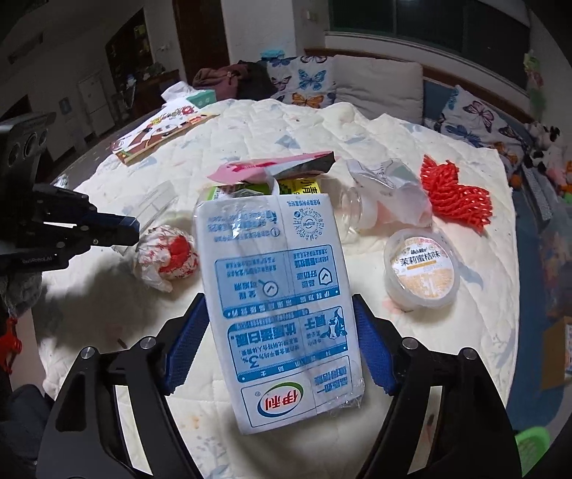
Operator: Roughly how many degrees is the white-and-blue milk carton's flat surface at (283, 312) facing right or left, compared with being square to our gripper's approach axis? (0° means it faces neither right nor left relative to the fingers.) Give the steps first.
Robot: Normal (right, down, forward): (0.32, -0.25, -0.91)
Fingers: (-0.03, -0.26, 0.96)
Result: right by 19°
